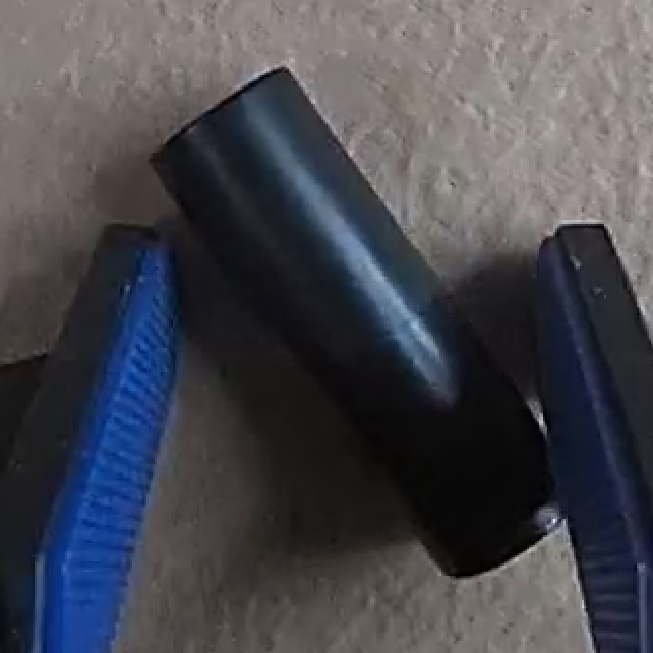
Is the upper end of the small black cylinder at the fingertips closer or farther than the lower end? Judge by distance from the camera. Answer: closer
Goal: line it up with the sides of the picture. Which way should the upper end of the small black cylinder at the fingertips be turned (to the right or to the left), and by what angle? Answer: turn it to the right by 37 degrees
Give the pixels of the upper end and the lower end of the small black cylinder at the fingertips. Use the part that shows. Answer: (207, 111) and (535, 541)
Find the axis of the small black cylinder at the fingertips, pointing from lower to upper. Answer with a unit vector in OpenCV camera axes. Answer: [-0.59, -0.79, -0.18]
